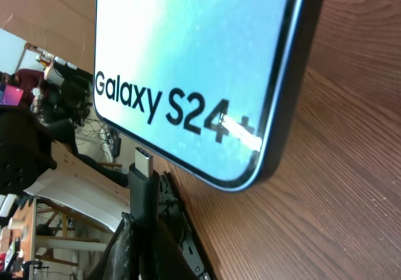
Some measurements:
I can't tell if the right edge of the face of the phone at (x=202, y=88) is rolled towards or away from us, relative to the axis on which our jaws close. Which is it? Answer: towards
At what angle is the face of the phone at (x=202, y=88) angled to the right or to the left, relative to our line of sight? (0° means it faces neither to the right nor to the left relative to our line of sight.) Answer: left by 40°
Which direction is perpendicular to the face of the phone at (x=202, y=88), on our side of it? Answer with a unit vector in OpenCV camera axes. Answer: (-0.64, 0.05, -0.77)
